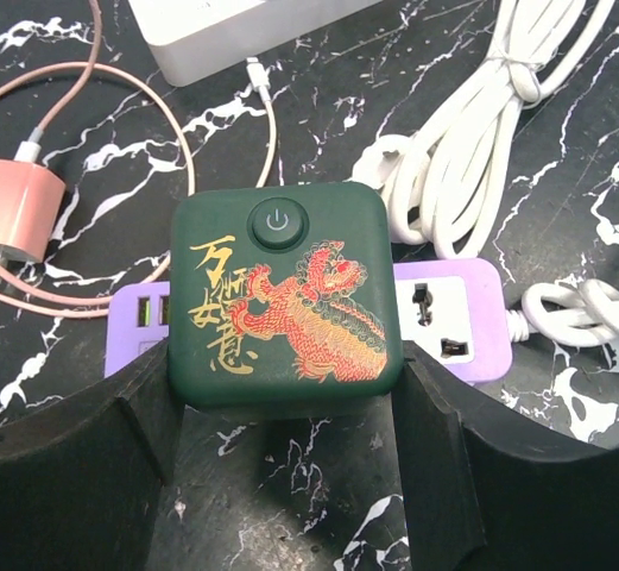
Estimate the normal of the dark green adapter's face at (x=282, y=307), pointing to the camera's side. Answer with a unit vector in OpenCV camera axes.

[-0.02, -0.33, -0.95]

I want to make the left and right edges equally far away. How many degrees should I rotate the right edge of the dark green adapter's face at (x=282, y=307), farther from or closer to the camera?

Turn it farther from the camera by 4°.

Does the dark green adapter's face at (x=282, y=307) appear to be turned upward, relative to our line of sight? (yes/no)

Yes.

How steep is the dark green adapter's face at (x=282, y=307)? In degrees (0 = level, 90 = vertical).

5°.

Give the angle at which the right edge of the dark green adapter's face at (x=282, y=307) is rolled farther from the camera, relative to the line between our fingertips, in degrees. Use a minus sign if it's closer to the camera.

-1

